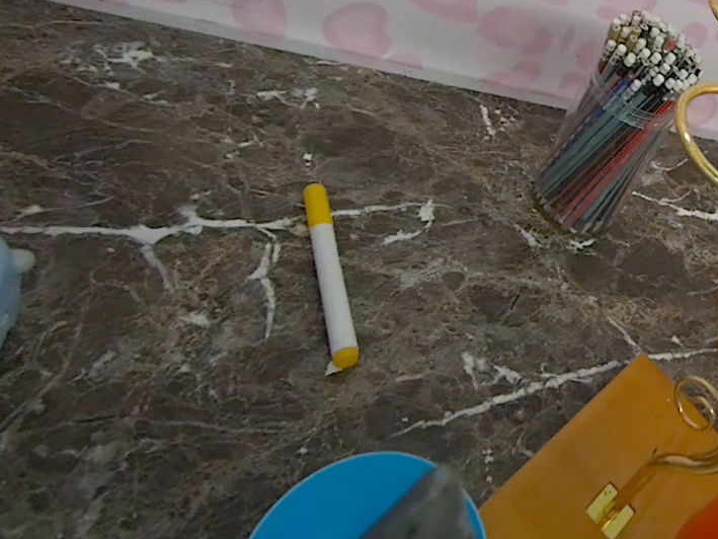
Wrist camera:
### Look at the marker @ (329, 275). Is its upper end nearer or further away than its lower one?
further away

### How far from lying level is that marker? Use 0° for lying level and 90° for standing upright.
0 deg

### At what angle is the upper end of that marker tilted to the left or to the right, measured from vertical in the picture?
10 deg left

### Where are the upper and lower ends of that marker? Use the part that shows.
(313, 183) and (346, 368)

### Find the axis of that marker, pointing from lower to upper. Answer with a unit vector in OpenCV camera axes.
(-0.19, -0.81, 0.55)

